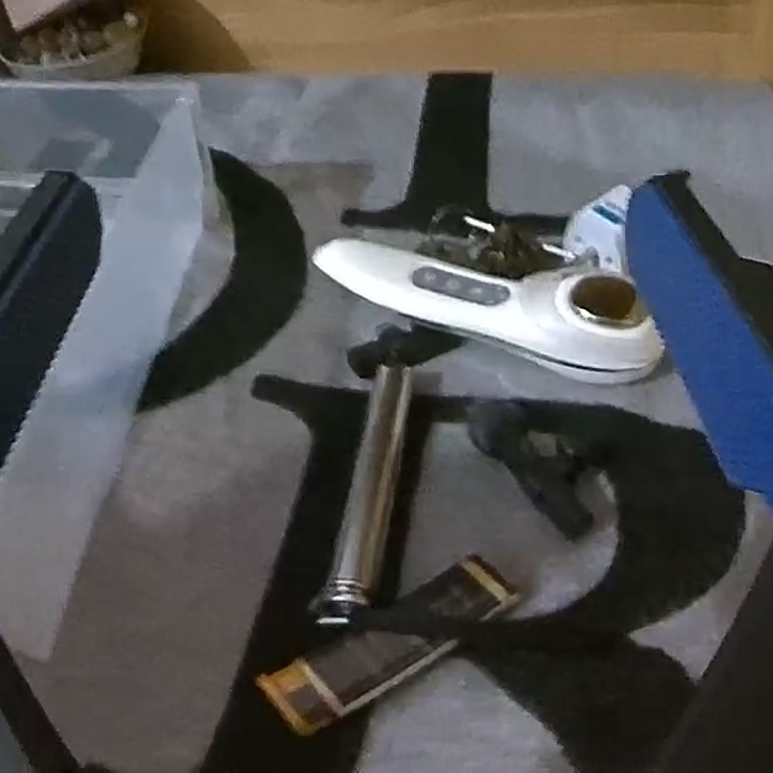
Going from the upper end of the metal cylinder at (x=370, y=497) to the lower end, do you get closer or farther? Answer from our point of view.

Closer

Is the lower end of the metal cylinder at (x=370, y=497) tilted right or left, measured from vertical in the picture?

Left

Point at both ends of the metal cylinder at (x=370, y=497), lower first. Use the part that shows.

(x=342, y=627) and (x=396, y=364)

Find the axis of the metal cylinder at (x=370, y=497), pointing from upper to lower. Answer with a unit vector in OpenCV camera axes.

(-0.14, 0.77, -0.63)

